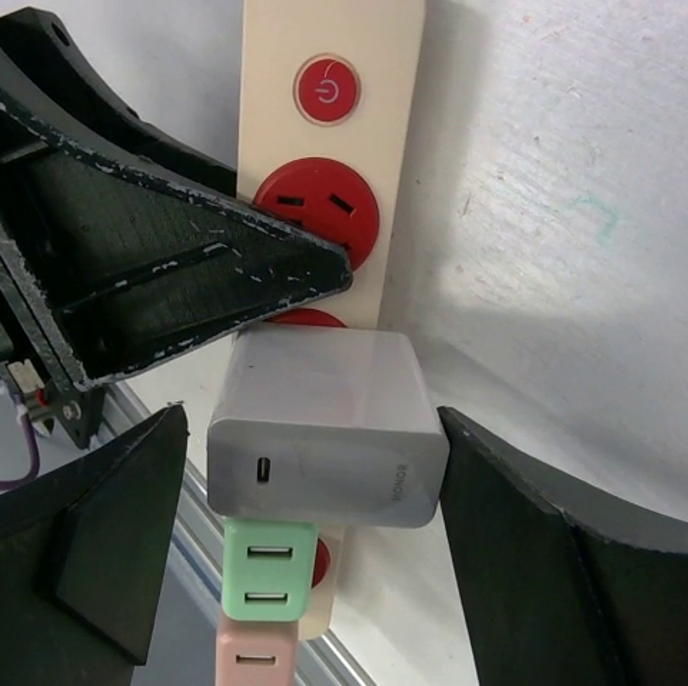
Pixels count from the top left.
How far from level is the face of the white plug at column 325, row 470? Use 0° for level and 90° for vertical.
41 degrees
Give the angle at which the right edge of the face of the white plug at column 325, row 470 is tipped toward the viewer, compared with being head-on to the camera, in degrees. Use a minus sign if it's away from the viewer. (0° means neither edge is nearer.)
-1
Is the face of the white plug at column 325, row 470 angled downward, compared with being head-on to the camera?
yes
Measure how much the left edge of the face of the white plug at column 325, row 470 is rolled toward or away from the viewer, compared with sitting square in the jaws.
0 degrees
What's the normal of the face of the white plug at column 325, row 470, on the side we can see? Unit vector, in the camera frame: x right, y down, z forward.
x=0.04, y=0.34, z=-0.94
